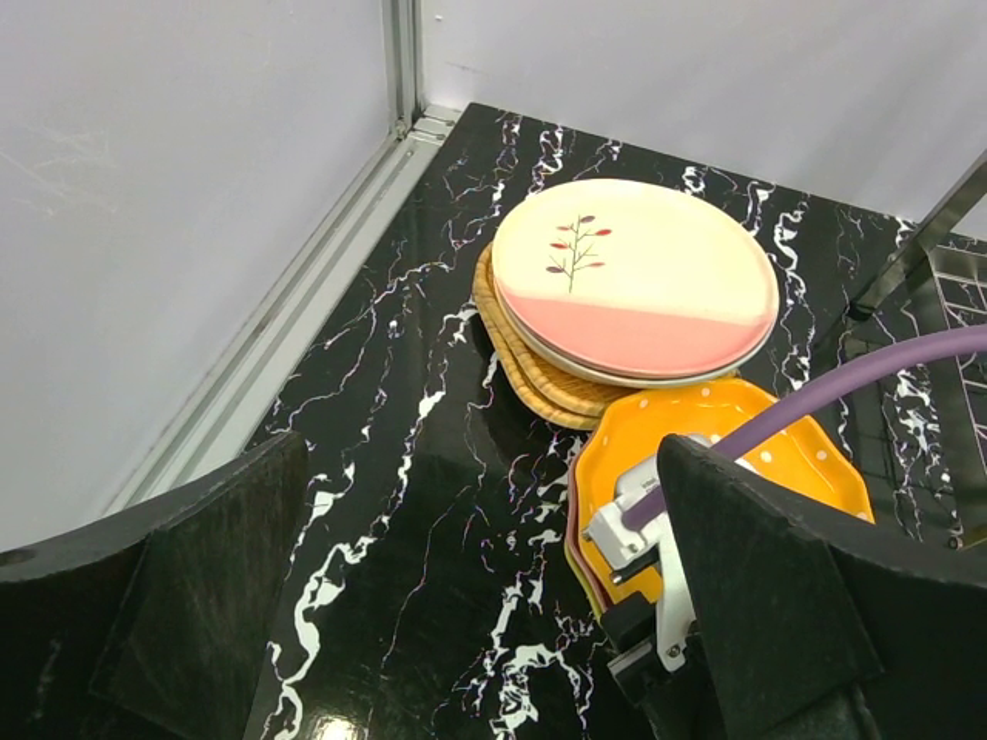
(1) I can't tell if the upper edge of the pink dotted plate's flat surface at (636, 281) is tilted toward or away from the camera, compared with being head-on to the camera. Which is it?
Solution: Away from the camera.
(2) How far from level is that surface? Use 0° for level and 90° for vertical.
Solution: 4°.
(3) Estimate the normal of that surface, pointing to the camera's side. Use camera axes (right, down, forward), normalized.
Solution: (0.02, -0.61, -0.79)
